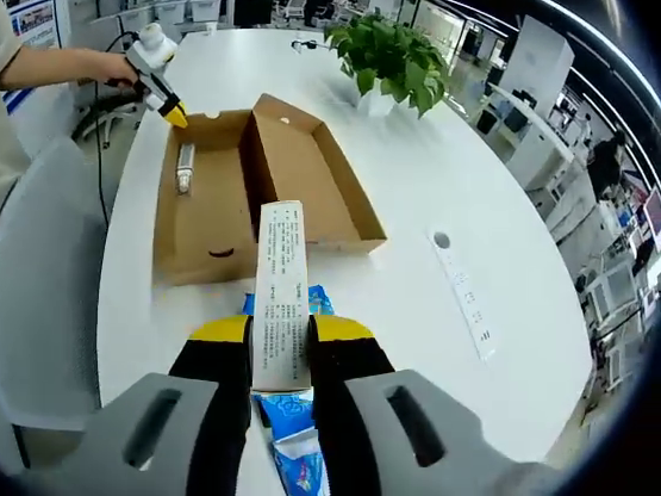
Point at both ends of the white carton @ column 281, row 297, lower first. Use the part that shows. column 277, row 391 and column 284, row 201
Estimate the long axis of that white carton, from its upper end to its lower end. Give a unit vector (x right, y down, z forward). [0.08, 0.86, -0.50]
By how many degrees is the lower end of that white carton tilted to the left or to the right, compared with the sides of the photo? left by 2°
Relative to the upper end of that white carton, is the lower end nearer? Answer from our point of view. yes
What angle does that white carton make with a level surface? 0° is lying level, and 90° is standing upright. 0°
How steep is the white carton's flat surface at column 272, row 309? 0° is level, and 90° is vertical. 8°
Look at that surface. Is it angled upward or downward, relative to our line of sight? up
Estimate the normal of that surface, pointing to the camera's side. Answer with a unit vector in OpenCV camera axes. [0.11, -0.50, -0.86]
